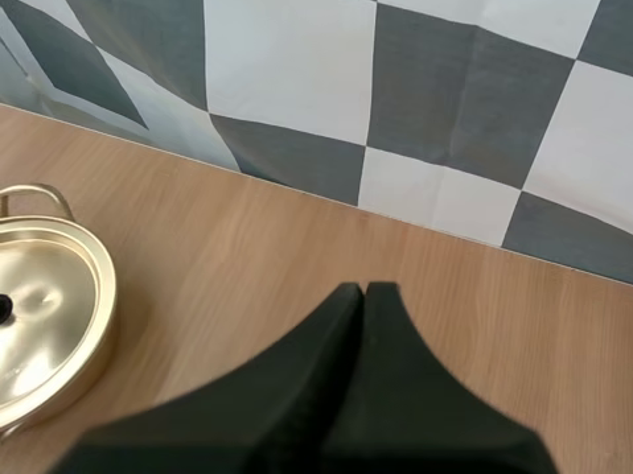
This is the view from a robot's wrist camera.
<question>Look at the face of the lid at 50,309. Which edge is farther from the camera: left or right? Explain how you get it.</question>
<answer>Normal (right, down, forward): (-0.07, -0.47, -0.88)
Result: the left edge</answer>
